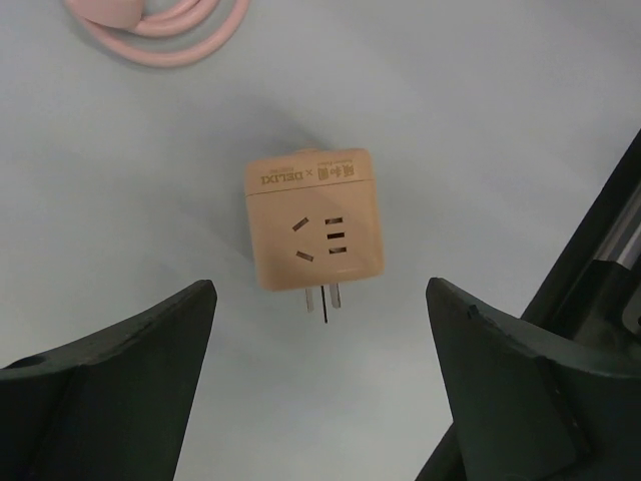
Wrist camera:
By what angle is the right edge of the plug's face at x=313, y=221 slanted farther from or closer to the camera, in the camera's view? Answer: farther from the camera by 2°
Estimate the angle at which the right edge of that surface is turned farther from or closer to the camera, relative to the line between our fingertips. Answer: farther from the camera by 3°
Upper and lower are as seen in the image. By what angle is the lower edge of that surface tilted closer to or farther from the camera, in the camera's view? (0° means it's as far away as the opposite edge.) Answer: farther from the camera by 1°
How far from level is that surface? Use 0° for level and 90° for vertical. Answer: 3°
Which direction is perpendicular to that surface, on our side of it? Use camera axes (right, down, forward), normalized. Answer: x=0.04, y=0.06, z=-1.00
